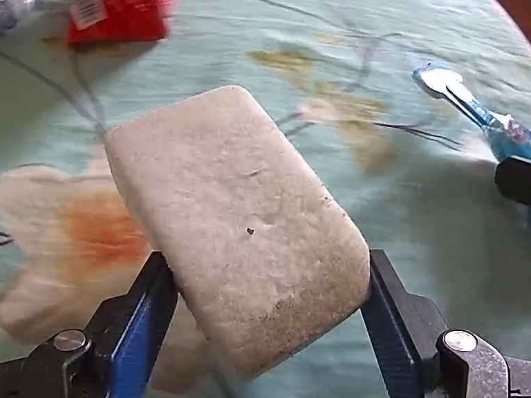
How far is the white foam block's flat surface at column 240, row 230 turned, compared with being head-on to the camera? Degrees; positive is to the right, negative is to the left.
6

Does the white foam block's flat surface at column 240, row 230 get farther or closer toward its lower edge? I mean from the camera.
Closer

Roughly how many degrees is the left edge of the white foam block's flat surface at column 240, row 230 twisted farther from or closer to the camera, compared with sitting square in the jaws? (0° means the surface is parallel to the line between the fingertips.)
Closer by 7°

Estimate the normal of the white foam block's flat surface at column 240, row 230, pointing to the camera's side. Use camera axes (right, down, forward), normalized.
[0.14, -0.49, -0.86]

